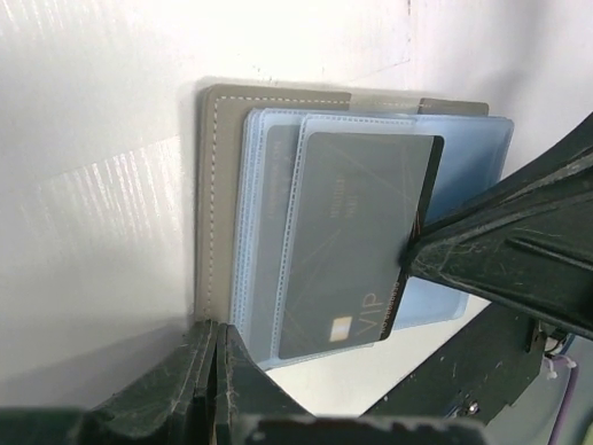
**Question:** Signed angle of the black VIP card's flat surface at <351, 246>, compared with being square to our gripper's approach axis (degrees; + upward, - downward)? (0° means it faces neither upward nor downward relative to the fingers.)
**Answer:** 25

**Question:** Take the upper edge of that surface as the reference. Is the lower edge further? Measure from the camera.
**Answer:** yes

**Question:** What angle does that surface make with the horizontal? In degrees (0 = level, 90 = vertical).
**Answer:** 12 deg

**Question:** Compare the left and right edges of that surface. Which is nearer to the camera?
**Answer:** the left edge

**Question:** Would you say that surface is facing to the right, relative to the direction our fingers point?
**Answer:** yes

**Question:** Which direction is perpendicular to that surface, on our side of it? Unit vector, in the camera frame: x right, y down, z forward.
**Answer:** x=0.51, y=0.31, z=-0.80

